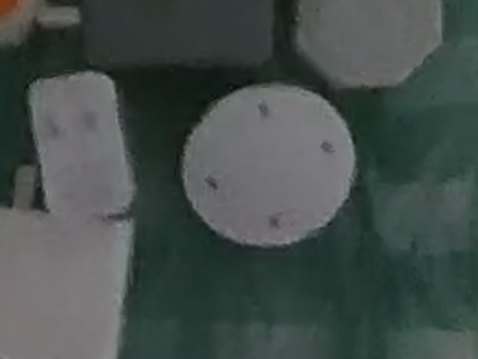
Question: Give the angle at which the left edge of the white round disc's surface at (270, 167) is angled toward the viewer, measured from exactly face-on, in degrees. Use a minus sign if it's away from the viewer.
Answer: 2

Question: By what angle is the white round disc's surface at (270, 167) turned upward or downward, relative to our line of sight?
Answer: downward by 4 deg

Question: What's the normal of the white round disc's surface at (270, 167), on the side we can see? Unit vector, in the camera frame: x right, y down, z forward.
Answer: x=0.02, y=0.09, z=-1.00

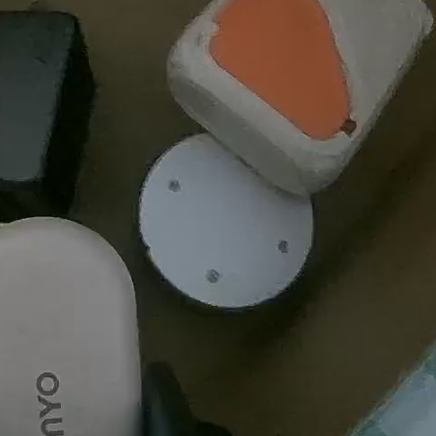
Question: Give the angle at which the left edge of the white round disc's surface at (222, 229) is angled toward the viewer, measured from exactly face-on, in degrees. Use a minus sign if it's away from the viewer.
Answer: 5

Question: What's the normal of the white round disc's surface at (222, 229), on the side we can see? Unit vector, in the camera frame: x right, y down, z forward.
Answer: x=0.08, y=-0.04, z=-1.00

